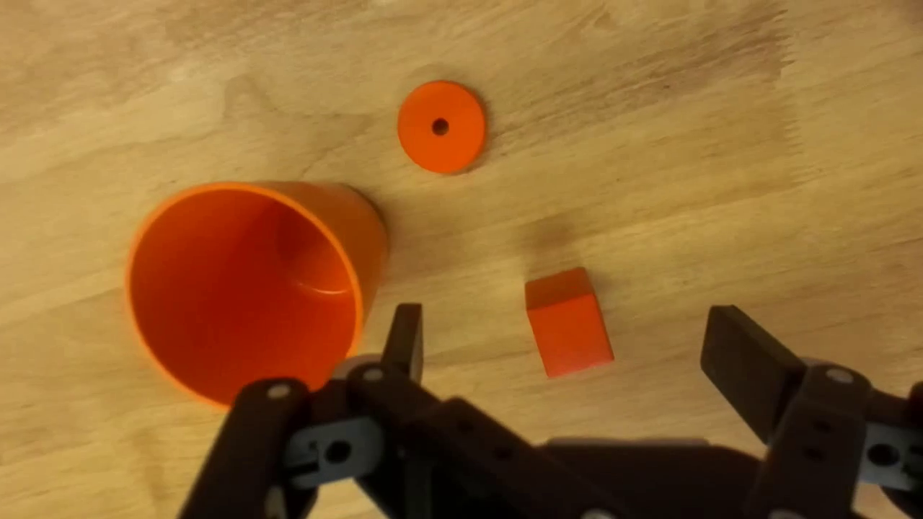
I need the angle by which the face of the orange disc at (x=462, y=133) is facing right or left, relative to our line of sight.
Left by 7 degrees

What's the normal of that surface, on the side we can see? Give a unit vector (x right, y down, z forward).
(-0.12, 0.27, -0.96)

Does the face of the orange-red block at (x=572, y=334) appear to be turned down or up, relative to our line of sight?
Down

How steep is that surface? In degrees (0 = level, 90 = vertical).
3 degrees

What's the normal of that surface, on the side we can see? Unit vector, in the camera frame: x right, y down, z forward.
(-0.09, 0.32, -0.94)

